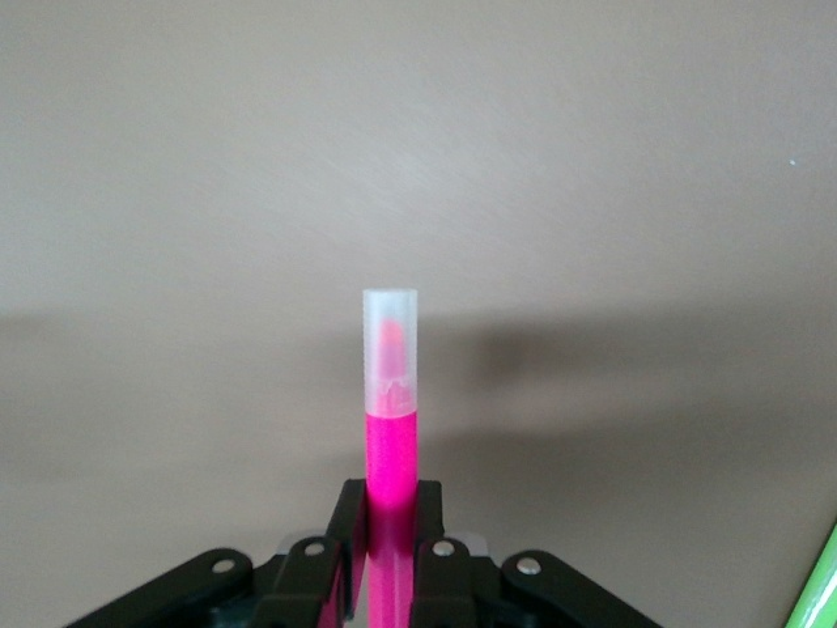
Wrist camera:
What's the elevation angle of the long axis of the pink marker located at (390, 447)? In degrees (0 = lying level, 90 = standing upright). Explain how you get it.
Ends: upper (390, 291); lower (391, 627)
Axis, lower to upper (right, down, forward): x=0.01, y=-0.99, z=-0.10
Up: x=-0.08, y=0.11, z=-0.99
Result: 0 degrees

